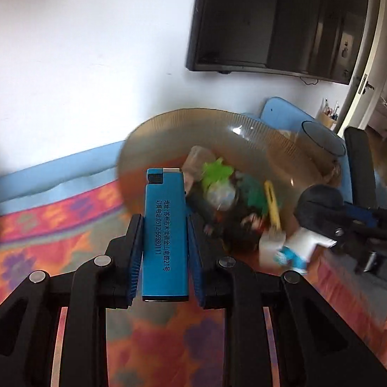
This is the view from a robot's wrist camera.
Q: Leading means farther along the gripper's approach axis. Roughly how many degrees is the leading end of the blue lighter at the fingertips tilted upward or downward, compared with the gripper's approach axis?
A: Up by 35°.
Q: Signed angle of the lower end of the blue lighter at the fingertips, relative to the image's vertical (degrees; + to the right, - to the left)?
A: 0
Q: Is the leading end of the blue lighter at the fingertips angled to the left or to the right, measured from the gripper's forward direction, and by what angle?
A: 0°.
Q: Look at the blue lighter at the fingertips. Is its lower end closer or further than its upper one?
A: Closer.
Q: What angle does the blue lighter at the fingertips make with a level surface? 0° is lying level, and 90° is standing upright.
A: 7°.
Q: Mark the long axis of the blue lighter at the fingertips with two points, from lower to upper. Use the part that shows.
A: <164, 301> and <163, 168>
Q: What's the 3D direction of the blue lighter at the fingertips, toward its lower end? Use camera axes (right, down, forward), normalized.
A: (0.08, 0.85, -0.53)
